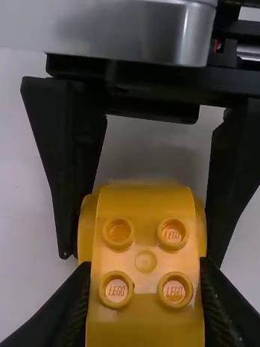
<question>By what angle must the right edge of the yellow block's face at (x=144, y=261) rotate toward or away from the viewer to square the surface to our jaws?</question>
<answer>turn it toward the viewer by 2 deg</answer>
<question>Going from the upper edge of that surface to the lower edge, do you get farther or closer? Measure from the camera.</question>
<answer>closer</answer>
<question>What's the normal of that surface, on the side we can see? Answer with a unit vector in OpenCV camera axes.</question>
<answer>(-0.01, -0.54, -0.84)</answer>
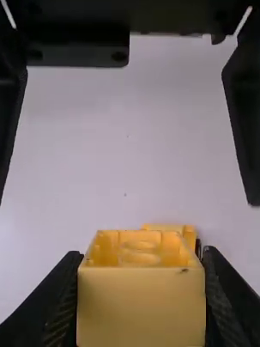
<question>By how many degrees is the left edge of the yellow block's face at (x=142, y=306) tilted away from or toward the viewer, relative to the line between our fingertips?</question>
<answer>toward by 2 deg</answer>
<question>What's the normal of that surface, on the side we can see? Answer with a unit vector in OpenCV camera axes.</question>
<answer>(-0.01, 0.06, -1.00)</answer>
